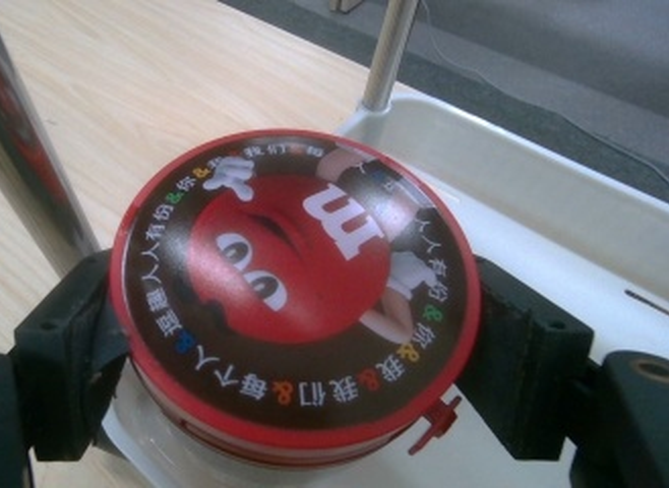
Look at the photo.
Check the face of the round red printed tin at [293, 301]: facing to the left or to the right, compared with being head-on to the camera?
to the right
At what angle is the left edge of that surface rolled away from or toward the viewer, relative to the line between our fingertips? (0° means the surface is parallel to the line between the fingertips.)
toward the viewer by 1 deg
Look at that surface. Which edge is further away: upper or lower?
the upper edge
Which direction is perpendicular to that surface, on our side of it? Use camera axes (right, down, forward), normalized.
[0.21, -0.51, -0.84]
